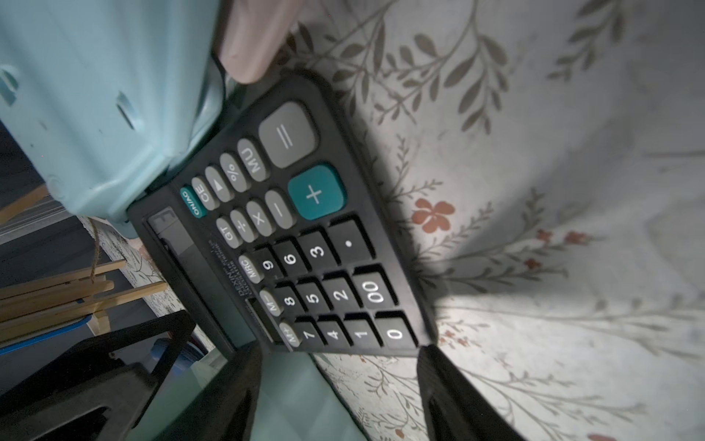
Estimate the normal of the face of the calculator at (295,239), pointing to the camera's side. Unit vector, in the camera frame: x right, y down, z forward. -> [-0.39, 0.45, -0.81]
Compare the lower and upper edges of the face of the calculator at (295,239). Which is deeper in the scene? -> Lower
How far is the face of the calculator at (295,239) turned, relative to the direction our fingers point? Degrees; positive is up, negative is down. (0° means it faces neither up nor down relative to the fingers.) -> -2
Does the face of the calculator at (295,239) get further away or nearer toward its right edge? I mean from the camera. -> Nearer
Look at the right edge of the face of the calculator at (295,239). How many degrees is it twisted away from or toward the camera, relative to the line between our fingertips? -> 24° toward
